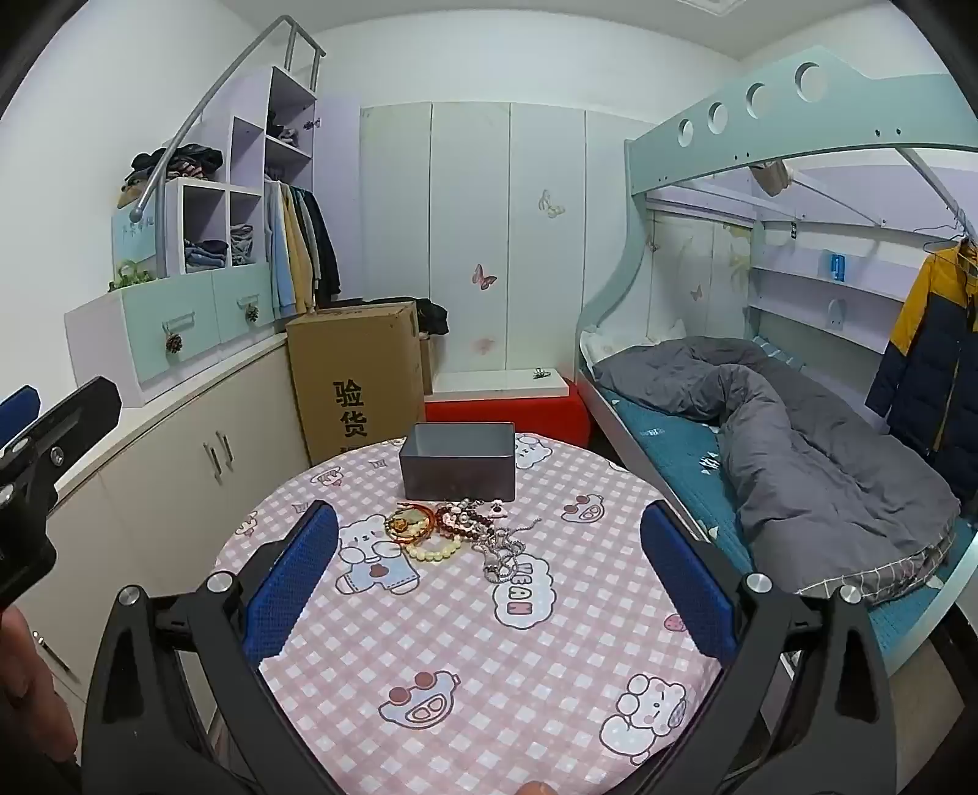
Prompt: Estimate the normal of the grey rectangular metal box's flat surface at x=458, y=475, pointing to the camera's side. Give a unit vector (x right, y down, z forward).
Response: [-0.04, 0.38, -0.93]

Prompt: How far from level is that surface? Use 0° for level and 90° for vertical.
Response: 90 deg

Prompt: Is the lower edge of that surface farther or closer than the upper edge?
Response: farther

